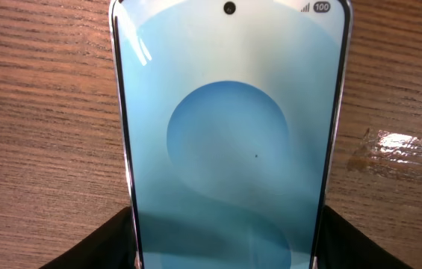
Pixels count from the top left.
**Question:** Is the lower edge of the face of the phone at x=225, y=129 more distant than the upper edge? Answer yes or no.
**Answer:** Yes.

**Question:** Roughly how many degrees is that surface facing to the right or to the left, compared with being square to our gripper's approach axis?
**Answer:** 2 degrees right.

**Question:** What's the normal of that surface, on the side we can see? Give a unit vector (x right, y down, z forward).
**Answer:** (-0.04, 0.28, -0.96)

